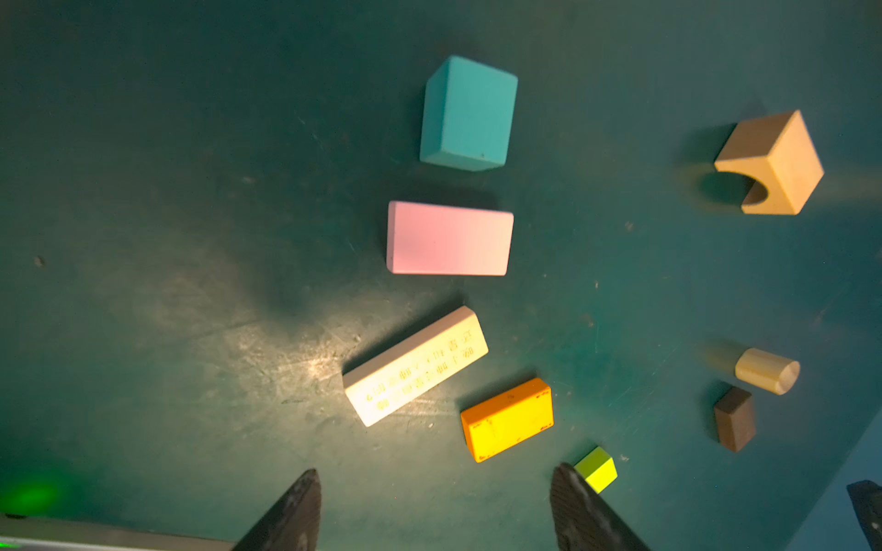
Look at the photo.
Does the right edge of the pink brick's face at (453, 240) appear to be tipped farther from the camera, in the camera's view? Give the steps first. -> Normal (right, down, forward): (0.36, 0.23, -0.91)
Result: yes
